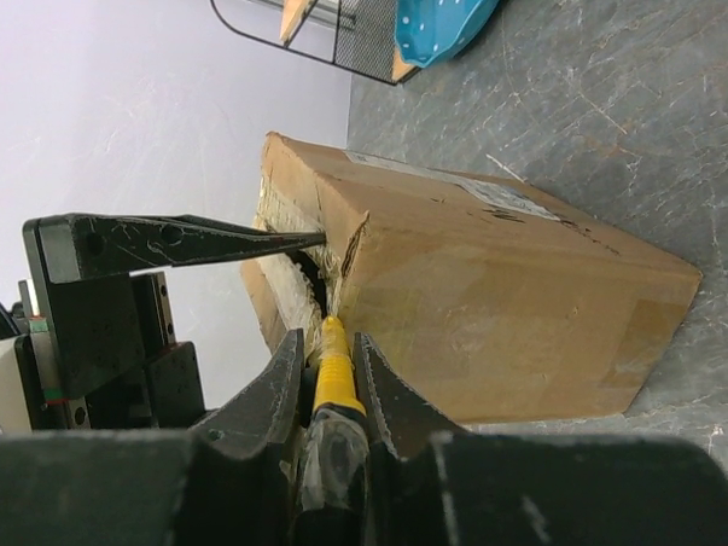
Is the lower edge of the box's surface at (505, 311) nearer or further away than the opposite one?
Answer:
Further away.
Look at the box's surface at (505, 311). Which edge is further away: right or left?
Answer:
Right.
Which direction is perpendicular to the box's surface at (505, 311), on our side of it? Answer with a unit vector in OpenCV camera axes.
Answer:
(0.37, 0.41, -0.83)
